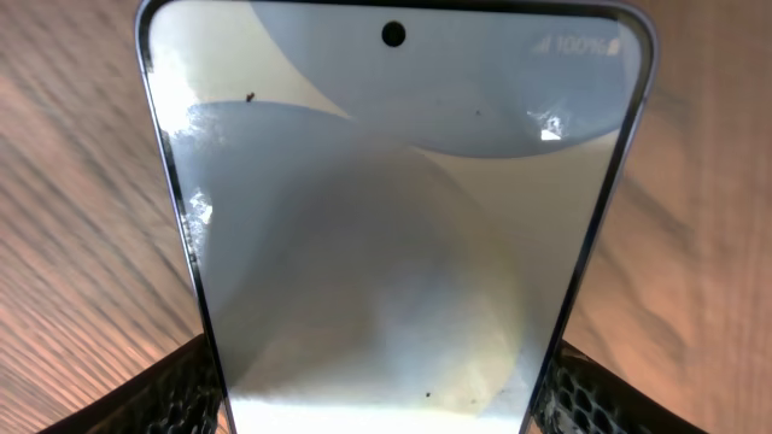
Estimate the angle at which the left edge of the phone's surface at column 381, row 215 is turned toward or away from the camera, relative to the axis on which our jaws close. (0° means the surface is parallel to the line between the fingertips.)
2 degrees away
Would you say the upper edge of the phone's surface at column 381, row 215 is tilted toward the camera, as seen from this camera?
Yes
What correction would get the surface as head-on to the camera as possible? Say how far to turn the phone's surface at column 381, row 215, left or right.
Turn it 3 degrees right
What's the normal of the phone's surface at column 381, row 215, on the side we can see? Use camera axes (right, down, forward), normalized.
x=-0.04, y=0.43, z=-0.90
